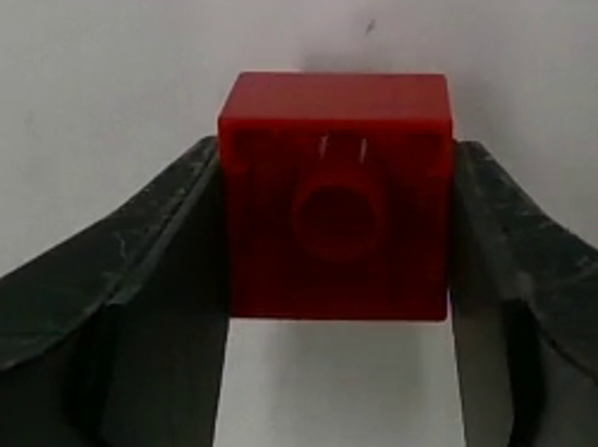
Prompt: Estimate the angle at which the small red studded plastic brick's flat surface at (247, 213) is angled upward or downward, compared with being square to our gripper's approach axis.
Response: Up by 35 degrees.

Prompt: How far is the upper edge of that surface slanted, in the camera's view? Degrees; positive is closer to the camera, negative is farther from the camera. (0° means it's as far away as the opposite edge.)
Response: 25

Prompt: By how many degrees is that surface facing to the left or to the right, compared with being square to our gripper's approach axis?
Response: Left by 1 degree.

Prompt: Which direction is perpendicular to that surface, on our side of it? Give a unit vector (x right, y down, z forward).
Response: [-0.10, 0.43, -0.90]

